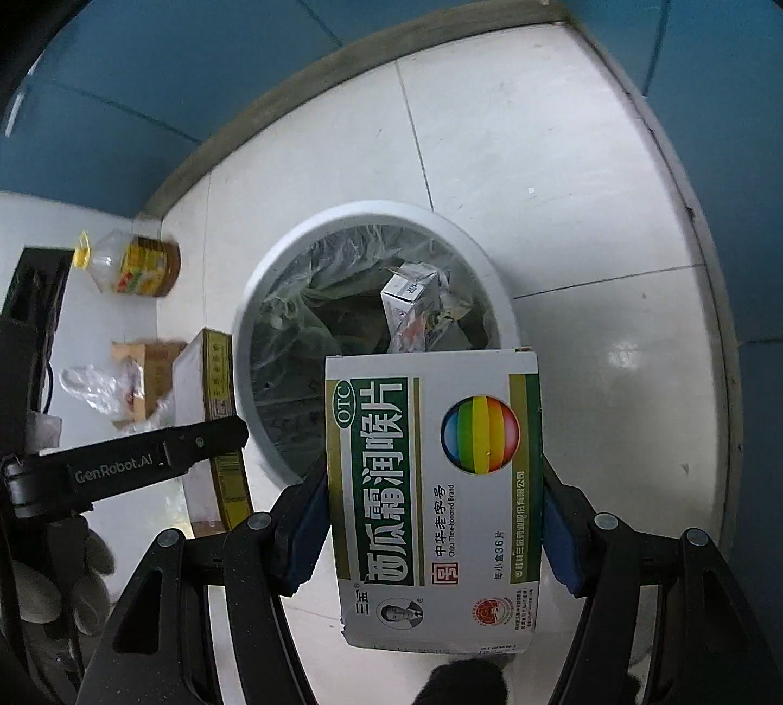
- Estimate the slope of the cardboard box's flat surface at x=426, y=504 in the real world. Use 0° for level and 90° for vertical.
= 22 degrees
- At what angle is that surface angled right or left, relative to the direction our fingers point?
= 4 degrees left
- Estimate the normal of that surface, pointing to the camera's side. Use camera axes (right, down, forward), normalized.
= (-0.18, -0.23, -0.96)
